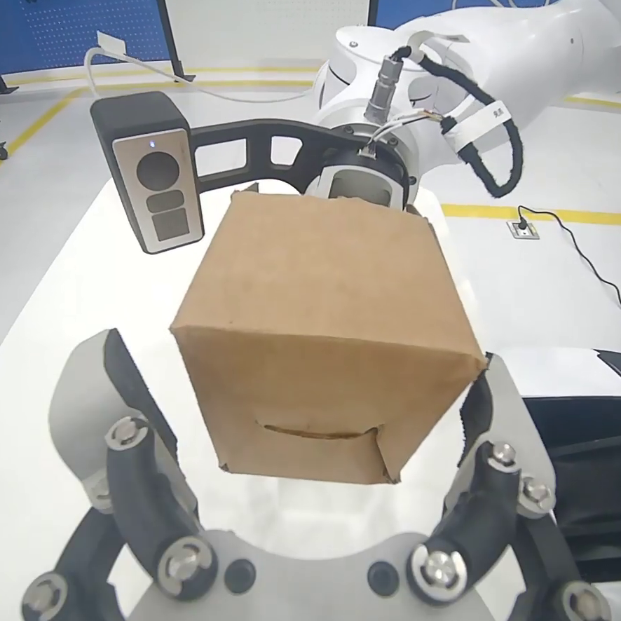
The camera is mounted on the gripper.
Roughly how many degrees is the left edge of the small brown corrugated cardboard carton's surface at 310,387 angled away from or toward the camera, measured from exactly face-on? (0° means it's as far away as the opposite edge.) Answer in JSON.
{"direction": "away", "degrees": 4}

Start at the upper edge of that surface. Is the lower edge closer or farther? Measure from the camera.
farther

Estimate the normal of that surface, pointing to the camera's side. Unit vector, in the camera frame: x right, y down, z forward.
[-0.04, 0.58, -0.81]

